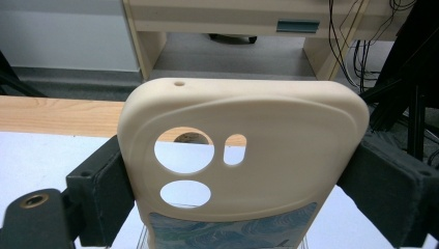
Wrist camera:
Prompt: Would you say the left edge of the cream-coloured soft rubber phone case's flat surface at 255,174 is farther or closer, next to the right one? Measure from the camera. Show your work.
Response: Normal (right, down, forward): x=0.08, y=0.50, z=-0.86
Result: closer

